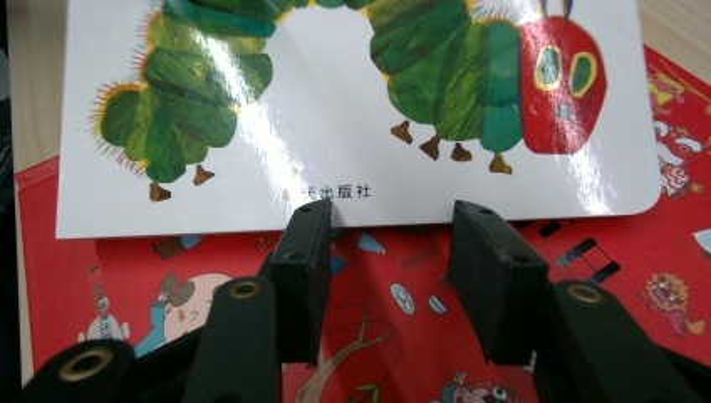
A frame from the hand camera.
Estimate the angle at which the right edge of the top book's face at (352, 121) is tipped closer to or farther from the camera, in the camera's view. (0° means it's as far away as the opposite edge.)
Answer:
Closer by 2 deg
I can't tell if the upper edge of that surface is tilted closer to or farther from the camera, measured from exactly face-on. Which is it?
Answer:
Farther
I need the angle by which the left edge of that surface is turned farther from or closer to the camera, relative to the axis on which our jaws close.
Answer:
Farther by 2 deg
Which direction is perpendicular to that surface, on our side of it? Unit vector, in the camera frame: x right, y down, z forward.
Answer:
(-0.03, -0.08, -1.00)
